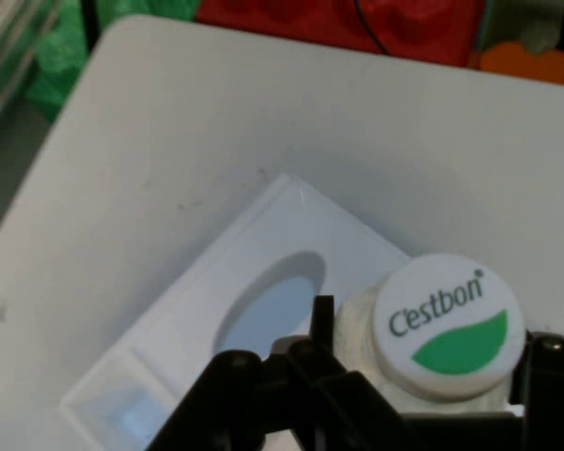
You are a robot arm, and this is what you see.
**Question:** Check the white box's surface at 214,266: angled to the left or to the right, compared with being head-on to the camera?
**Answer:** Left

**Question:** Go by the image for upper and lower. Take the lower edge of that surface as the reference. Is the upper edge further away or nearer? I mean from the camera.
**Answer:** Further away

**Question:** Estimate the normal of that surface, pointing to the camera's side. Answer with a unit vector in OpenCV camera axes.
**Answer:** [-0.17, -0.43, -0.89]

